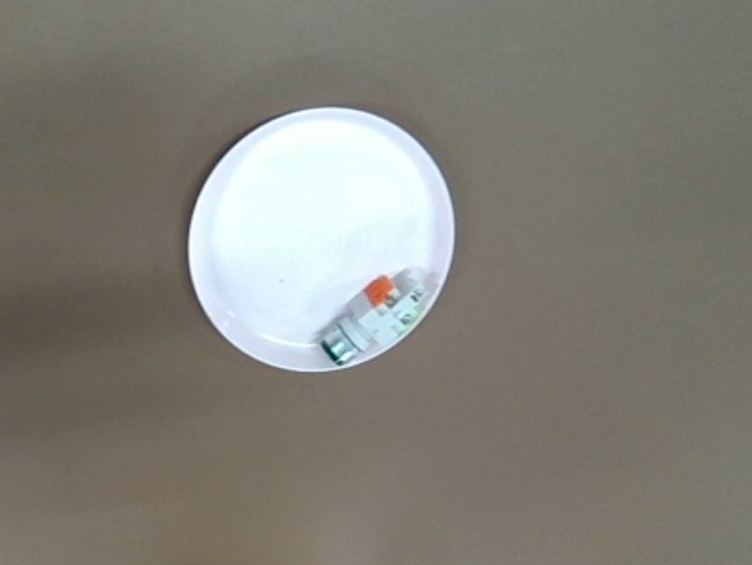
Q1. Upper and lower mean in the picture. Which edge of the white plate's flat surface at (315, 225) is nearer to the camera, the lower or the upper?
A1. the upper edge

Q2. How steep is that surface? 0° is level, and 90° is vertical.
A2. 1°

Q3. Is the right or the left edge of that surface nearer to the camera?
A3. the left edge

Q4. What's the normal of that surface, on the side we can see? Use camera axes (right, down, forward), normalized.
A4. x=0.23, y=0.33, z=-0.91

